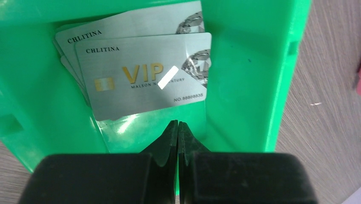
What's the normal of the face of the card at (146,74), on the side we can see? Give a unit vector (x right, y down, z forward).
(0.37, 0.44, -0.82)
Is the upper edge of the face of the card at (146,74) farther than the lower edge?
No
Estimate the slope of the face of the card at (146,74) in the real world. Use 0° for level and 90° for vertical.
2 degrees
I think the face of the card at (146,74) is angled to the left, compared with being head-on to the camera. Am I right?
No
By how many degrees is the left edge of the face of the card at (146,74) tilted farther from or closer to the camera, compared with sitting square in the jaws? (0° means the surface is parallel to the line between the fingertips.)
21 degrees closer
